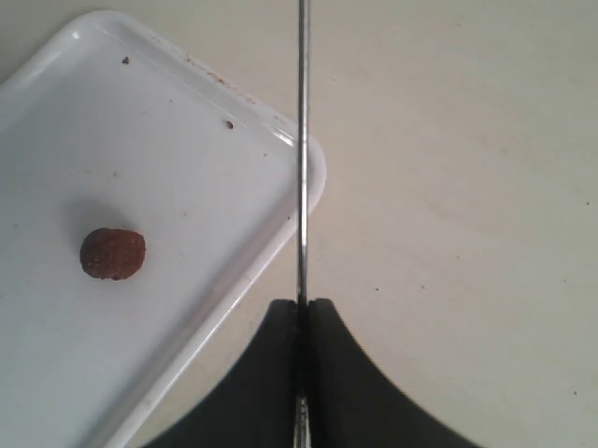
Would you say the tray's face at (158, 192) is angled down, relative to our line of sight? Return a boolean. False
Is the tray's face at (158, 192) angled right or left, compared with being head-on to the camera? Left
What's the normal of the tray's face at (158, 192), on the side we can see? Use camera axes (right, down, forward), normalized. (-0.11, -0.29, -0.95)
